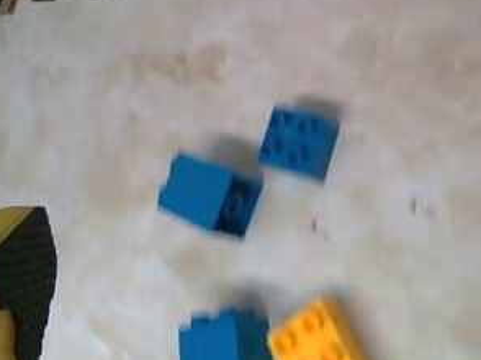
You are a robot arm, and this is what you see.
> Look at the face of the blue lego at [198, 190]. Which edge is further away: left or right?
The left edge
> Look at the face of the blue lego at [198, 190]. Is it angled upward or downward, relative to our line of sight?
Upward
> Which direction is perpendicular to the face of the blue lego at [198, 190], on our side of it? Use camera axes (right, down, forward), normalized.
[-0.53, -0.18, -0.83]
